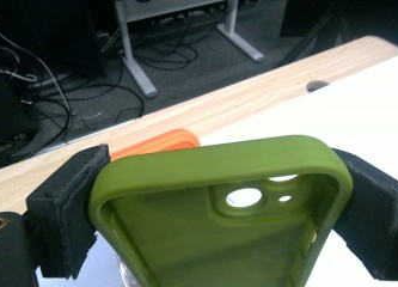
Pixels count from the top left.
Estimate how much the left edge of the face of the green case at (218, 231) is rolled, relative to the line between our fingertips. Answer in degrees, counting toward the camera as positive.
2

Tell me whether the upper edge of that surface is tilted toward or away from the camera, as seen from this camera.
Toward the camera.

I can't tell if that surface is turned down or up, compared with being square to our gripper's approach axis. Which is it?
Down.

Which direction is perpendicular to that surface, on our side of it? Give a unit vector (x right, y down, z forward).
x=0.07, y=0.61, z=-0.79

